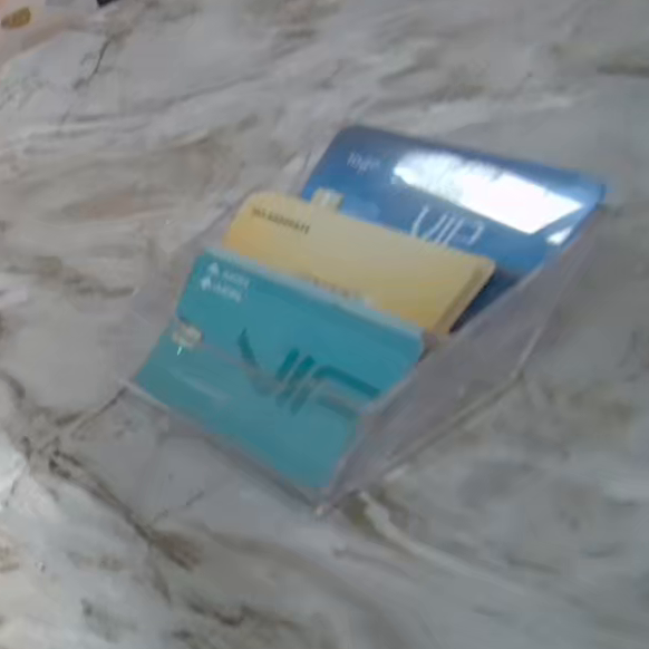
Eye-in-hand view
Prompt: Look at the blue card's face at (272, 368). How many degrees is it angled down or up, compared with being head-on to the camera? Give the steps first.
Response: Normal (right, down, forward): (-0.43, -0.10, -0.90)
Result: 4 deg up

